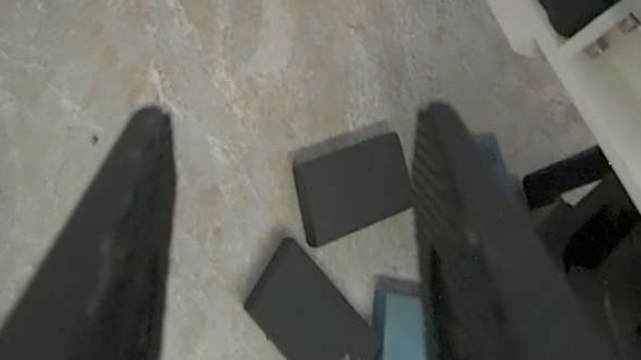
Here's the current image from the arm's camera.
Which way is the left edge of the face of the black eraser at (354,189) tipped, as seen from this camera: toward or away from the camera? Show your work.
Normal (right, down, forward): x=0.45, y=-0.03, z=-0.89
Result: toward the camera

